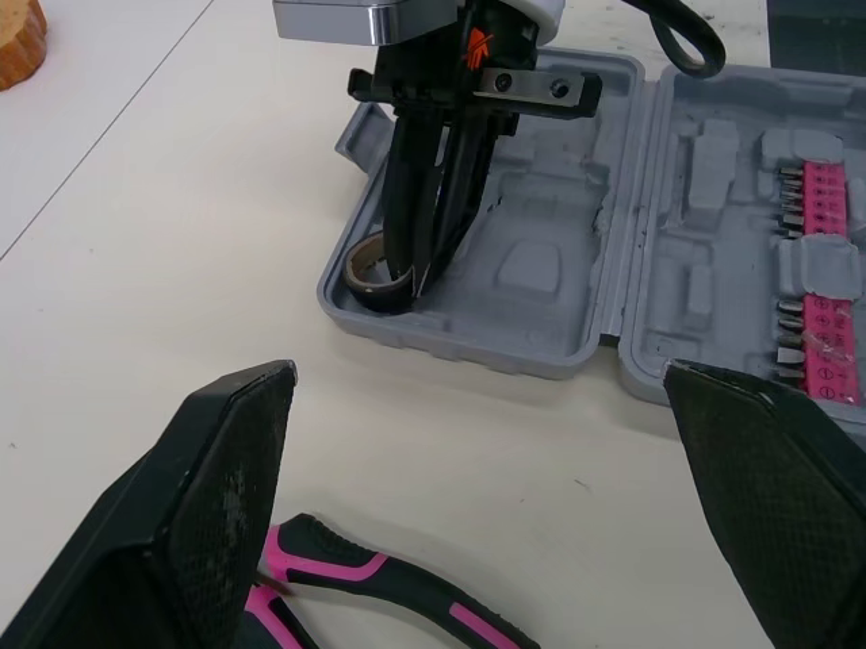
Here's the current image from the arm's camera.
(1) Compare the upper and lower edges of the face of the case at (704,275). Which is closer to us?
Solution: The lower edge.
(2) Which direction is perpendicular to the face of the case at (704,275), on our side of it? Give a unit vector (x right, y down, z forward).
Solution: x=-0.12, y=-0.49, z=-0.86
